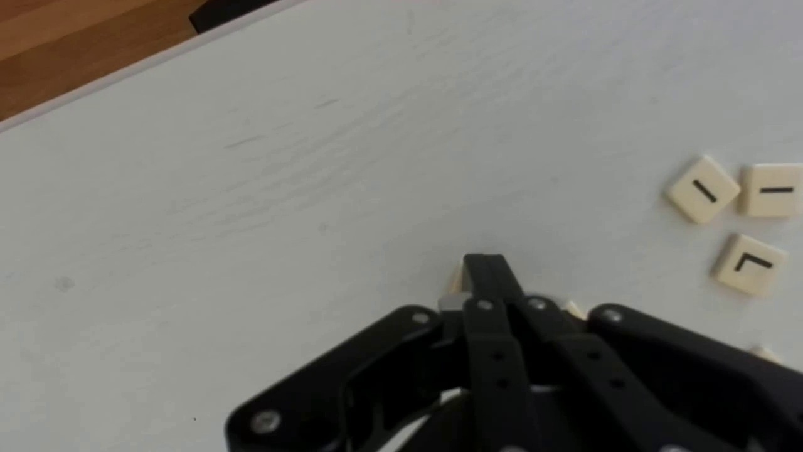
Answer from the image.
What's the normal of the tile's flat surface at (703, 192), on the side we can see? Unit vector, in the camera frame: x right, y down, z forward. x=-0.13, y=0.15, z=-0.98
